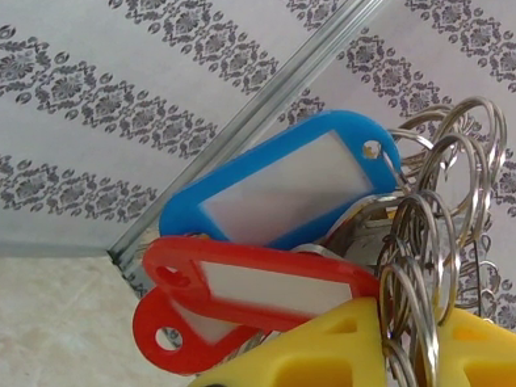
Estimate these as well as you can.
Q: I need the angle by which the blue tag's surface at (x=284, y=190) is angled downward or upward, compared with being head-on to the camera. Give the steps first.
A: Normal (right, down, forward): x=-0.29, y=0.18, z=-0.94
Result: 10° down
